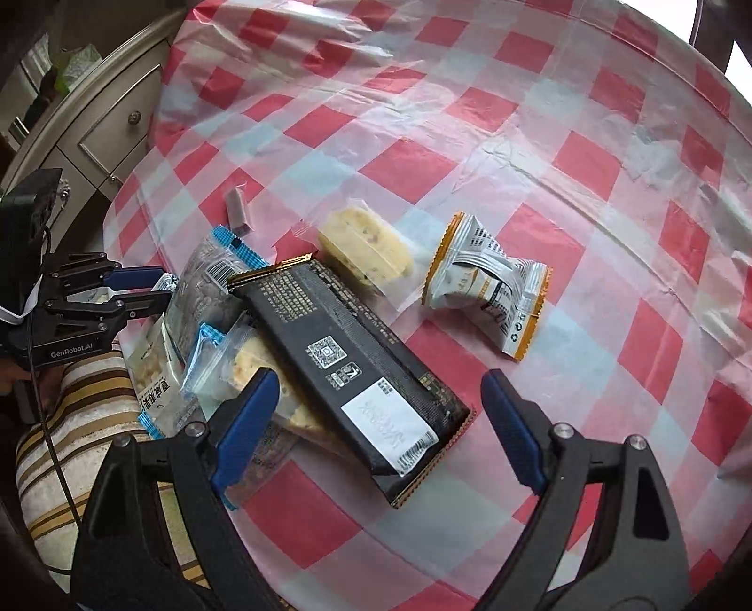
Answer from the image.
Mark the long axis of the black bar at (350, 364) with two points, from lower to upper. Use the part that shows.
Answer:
(447, 466) and (262, 253)
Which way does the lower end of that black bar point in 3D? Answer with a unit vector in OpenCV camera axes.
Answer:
[0.66, 0.68, -0.32]
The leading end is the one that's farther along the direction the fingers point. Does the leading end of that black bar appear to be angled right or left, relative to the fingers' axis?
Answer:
Left
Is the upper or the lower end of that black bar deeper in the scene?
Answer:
The upper end
